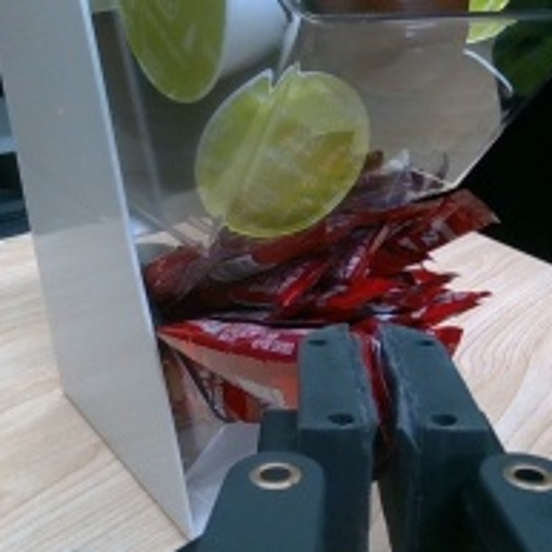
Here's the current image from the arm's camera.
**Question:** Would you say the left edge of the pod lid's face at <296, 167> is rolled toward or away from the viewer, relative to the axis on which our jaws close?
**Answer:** Toward

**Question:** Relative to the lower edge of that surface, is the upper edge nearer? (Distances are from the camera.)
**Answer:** Yes

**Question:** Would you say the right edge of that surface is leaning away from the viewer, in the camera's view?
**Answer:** Yes

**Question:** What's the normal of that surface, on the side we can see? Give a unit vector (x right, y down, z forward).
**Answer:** [0.47, 0.72, -0.51]

